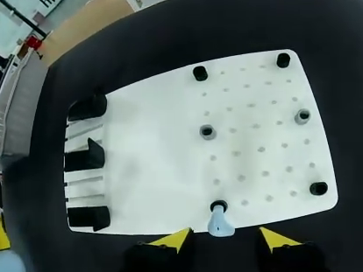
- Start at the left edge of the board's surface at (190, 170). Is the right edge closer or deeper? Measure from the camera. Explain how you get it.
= Normal (right, down, forward): (-0.34, -0.26, -0.90)
Result: Closer
